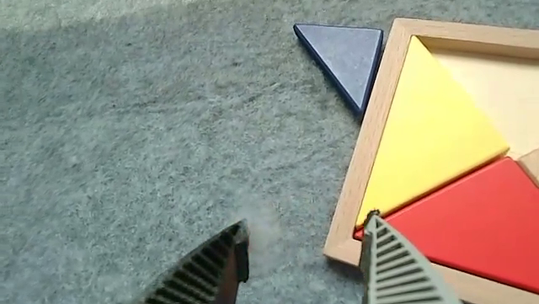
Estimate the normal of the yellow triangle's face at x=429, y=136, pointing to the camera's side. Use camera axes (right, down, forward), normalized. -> (-0.26, -0.40, -0.88)
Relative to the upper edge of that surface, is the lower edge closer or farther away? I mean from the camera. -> Closer.
